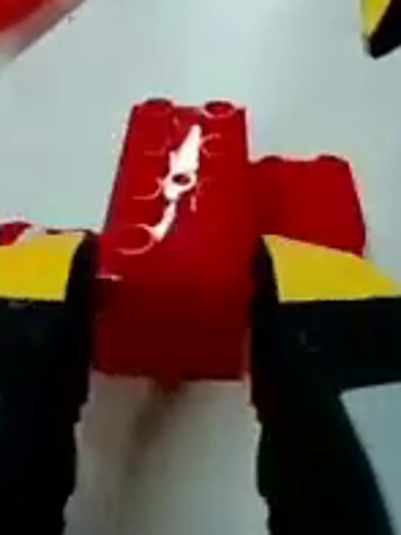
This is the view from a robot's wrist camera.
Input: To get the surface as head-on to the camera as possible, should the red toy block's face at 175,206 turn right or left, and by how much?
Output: Turn it left by 6 deg
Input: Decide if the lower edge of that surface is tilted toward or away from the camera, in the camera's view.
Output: Toward the camera
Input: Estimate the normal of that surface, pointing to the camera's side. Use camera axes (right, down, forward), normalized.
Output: [0.09, -0.67, -0.74]
